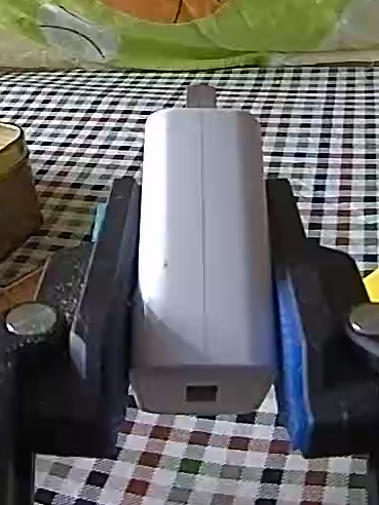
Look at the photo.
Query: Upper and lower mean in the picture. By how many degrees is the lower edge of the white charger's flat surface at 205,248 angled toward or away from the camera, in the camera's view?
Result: Toward by 24°.
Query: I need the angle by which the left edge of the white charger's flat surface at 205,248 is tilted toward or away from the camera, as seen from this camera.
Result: Toward by 3°.
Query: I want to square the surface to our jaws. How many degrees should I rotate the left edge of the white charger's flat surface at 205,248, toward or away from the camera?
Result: Turn it away from the camera by 2°.
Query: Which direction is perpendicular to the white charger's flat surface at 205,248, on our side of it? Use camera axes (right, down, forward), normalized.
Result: (0.03, -0.40, -0.91)
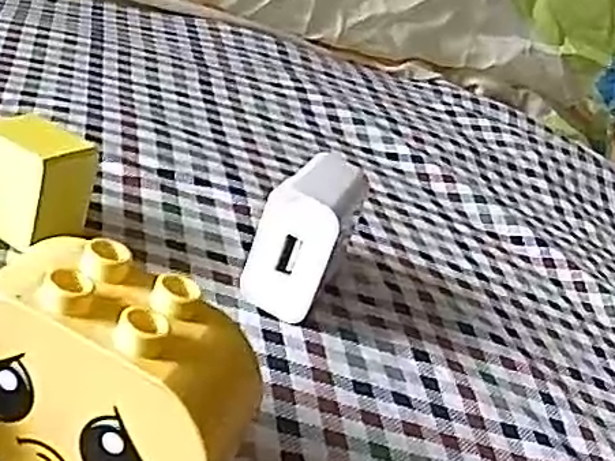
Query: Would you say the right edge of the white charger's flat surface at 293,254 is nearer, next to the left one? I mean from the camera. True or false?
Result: True.
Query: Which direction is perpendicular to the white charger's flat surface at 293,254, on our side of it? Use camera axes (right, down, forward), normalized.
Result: (-0.29, 0.26, -0.92)
